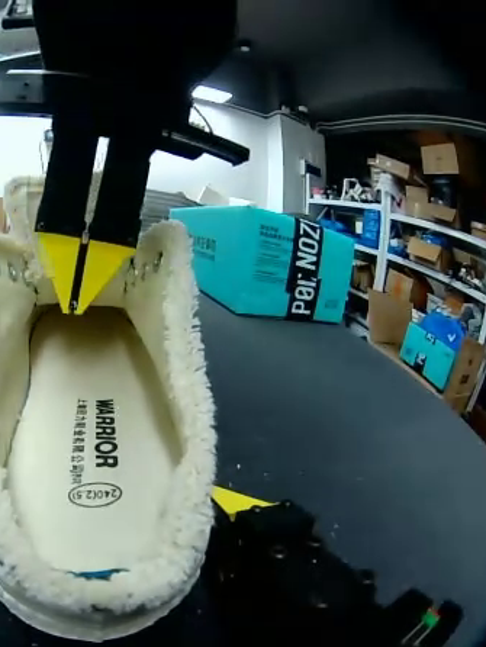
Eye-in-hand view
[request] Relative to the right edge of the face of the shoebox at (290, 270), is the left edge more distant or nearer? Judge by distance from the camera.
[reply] Nearer
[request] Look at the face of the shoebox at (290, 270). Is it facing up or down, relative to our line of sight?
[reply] Down
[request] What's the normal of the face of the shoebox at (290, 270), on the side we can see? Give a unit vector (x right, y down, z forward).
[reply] x=0.47, y=0.36, z=-0.81
